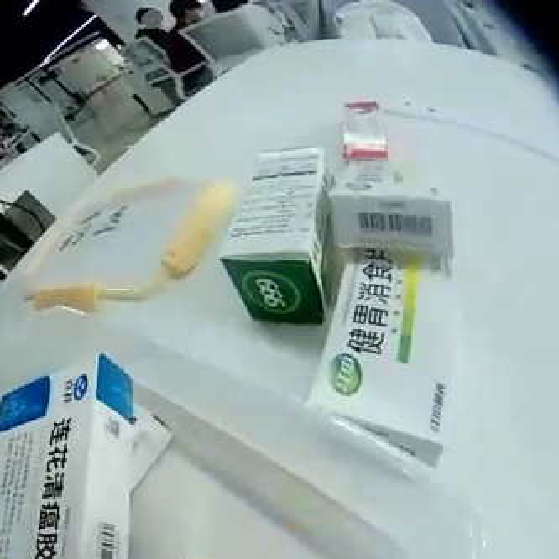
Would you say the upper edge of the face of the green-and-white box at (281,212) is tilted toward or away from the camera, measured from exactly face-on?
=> Away
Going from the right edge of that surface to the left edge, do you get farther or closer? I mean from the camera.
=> Farther
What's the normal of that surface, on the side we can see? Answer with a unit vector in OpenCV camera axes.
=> (-0.25, -0.70, -0.67)
